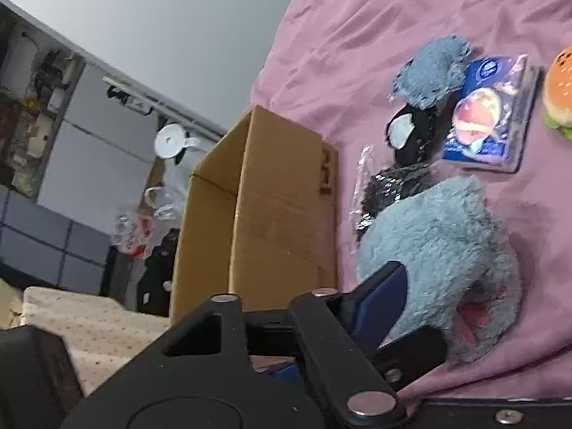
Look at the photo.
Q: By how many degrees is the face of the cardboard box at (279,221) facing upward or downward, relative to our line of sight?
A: upward by 25°
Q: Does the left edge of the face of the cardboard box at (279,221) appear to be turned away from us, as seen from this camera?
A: no
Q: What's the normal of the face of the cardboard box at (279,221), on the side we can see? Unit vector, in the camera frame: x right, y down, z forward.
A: x=0.48, y=-0.38, z=-0.79
